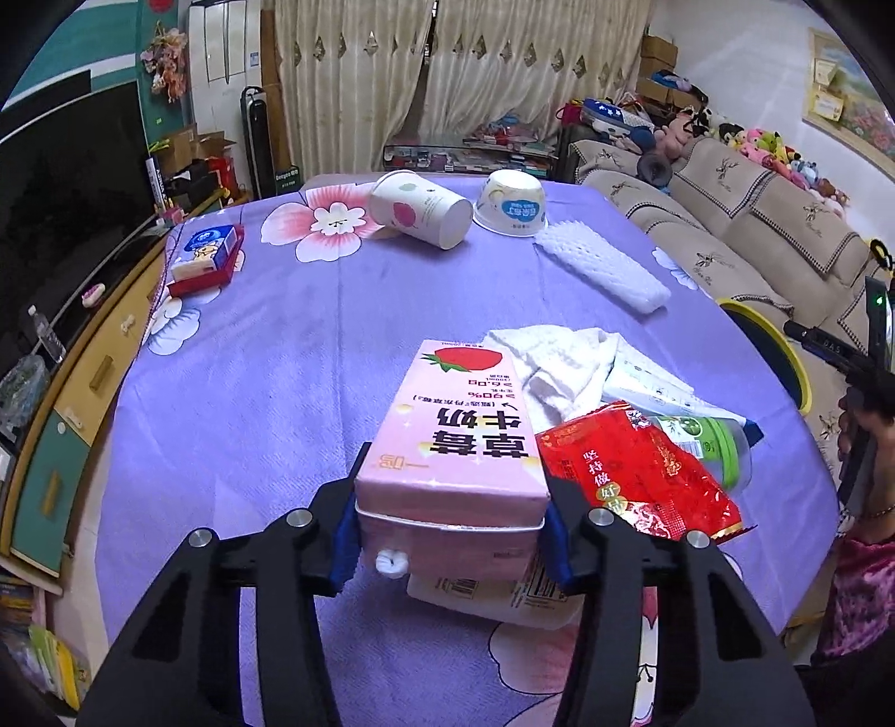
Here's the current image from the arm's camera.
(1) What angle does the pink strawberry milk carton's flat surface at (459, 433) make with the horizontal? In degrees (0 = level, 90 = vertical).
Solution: 27°
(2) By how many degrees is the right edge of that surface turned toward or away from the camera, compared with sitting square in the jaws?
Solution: 2° away
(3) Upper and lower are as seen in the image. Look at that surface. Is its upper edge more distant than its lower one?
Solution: yes
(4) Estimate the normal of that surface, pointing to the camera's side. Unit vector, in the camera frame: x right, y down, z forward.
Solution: x=0.05, y=-0.93, z=-0.37
